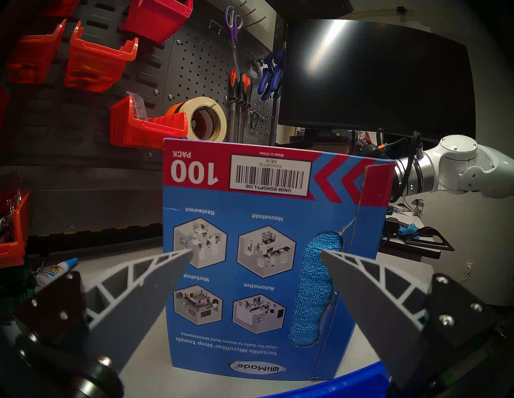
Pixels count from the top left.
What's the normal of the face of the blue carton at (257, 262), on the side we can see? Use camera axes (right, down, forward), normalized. x=-0.04, y=0.17, z=-0.99
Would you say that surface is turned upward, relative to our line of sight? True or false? False
